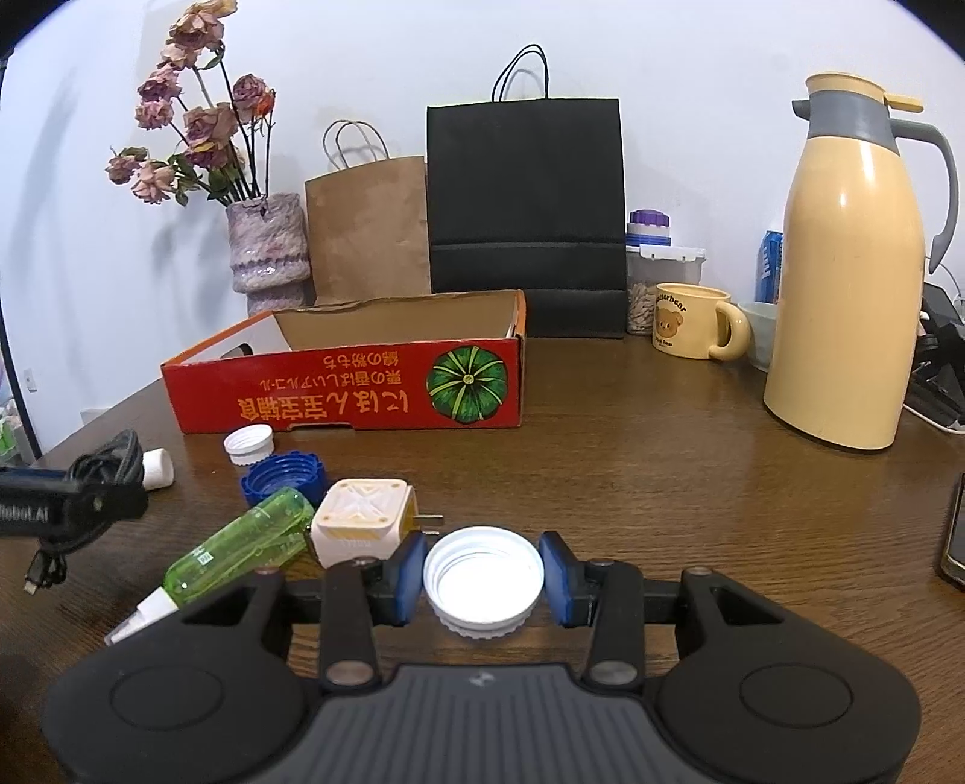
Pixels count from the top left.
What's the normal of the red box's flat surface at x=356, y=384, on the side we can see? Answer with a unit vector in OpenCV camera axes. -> (-0.07, 0.42, -0.91)
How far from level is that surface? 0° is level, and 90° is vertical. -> 87°
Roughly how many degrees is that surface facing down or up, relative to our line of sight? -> 25° down
